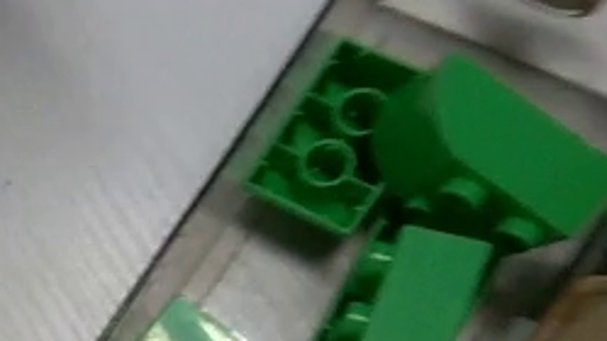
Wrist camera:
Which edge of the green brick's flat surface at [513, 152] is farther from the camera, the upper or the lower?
the upper edge
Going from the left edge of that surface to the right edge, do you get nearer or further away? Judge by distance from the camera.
further away
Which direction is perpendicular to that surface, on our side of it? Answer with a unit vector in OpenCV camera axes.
x=0.33, y=-0.28, z=-0.90
